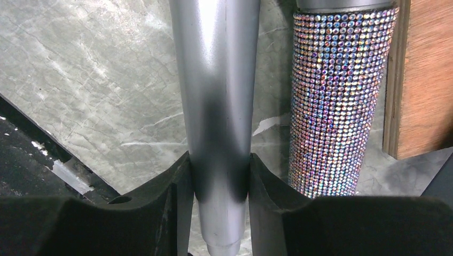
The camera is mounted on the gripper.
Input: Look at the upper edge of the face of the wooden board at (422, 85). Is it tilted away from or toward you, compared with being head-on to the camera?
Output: toward
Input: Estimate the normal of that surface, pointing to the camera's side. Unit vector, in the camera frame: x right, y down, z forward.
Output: (0.03, 0.47, -0.88)
